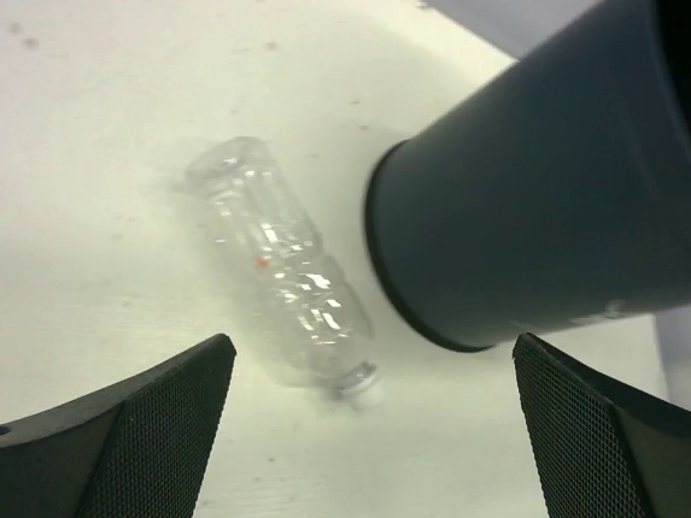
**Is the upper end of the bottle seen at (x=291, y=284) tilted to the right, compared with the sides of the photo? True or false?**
False.

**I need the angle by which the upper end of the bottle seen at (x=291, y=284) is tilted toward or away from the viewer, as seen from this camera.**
2° away from the viewer.

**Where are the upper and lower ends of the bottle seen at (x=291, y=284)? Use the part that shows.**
(x=208, y=150) and (x=369, y=409)

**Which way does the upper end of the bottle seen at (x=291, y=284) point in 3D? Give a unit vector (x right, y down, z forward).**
[-0.52, -0.86, 0.02]

